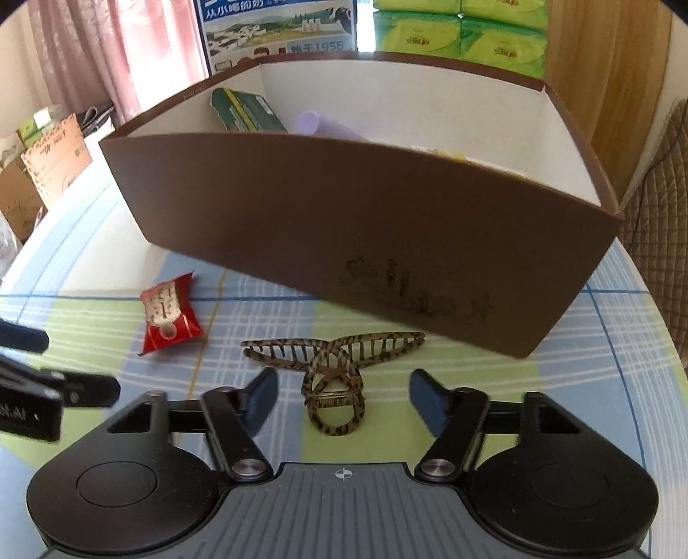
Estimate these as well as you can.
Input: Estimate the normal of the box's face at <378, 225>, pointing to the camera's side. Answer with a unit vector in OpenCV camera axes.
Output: [-0.39, 0.72, -0.57]
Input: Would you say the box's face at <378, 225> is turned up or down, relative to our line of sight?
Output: Down
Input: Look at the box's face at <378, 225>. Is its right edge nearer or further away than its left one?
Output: Nearer
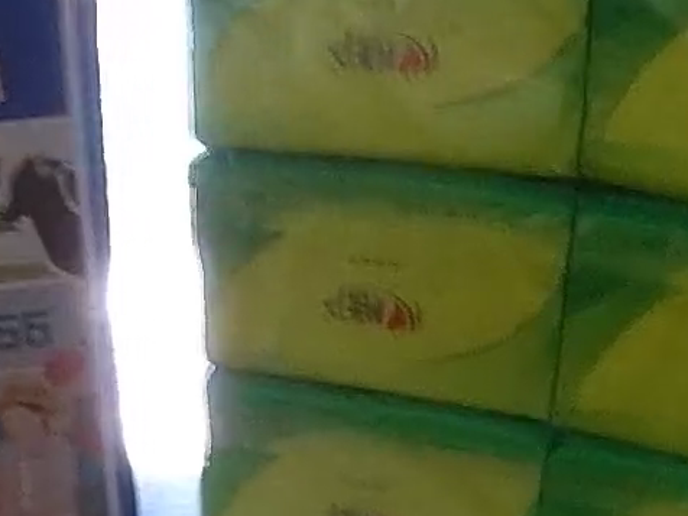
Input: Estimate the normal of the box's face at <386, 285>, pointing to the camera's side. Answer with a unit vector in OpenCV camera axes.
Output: [-0.28, 0.25, -0.93]
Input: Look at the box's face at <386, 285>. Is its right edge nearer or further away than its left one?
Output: Nearer
